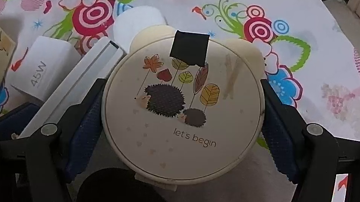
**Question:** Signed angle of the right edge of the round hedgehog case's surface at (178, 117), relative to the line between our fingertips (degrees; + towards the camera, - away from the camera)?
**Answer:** 5

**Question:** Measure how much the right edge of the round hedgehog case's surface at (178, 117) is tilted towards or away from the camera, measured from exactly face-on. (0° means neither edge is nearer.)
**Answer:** towards by 5°

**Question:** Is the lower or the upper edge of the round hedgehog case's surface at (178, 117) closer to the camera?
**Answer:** lower

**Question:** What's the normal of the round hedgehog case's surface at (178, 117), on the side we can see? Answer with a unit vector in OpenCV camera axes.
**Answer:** [-0.09, -0.35, -0.93]

